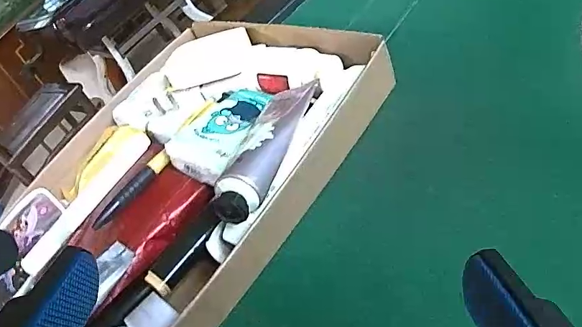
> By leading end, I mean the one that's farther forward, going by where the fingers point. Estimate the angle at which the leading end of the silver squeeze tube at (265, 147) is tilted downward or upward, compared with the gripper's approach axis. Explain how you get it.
Ends: upper (306, 74); lower (224, 220)
Axis, lower to upper (right, down, forward): x=0.31, y=-0.65, z=0.69
Fingers: x=-0.03, y=-0.35, z=0.94
Result: 24° upward.
